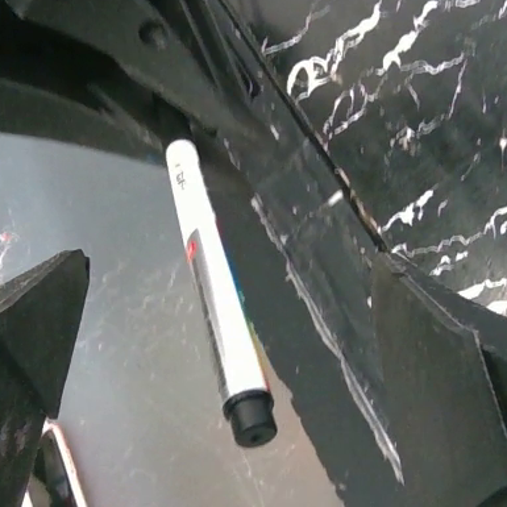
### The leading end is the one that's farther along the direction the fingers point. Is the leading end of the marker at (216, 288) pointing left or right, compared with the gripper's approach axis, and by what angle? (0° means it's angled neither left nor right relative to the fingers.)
14 degrees left.

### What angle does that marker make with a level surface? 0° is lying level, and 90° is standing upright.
23 degrees.

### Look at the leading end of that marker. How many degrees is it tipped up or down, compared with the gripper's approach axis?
11 degrees down.

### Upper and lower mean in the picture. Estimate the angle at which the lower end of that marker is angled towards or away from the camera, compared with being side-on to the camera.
45 degrees towards the camera.

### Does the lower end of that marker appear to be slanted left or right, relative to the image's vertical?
Right.

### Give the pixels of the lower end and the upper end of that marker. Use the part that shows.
(261, 445) and (175, 140)

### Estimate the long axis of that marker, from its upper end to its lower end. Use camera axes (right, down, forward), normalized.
[0.25, 0.68, -0.69]

